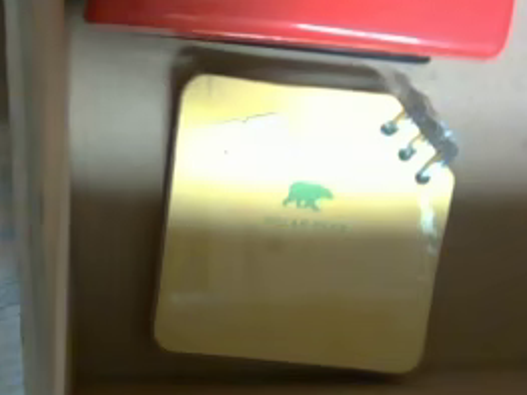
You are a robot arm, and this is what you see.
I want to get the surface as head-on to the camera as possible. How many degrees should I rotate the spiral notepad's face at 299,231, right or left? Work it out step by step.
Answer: Normal (right, down, forward): (0.23, 0.19, -0.95)
Result: Turn it left by 16 degrees.
